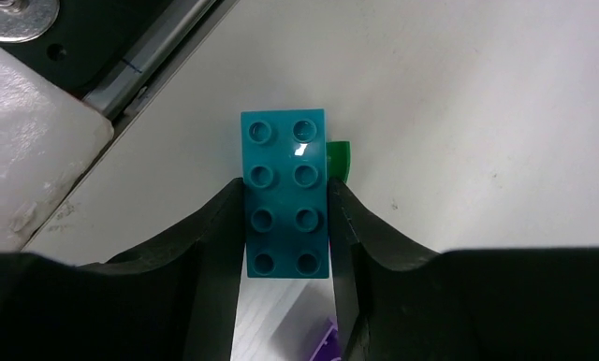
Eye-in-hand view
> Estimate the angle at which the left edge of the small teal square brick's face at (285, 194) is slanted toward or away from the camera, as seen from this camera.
away by 4°
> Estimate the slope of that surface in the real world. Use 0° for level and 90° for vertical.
18°
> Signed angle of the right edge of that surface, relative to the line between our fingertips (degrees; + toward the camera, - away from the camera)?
1
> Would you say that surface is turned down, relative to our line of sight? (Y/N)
Y
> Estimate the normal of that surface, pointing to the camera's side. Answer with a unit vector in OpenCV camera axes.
(-0.03, 0.11, -0.99)
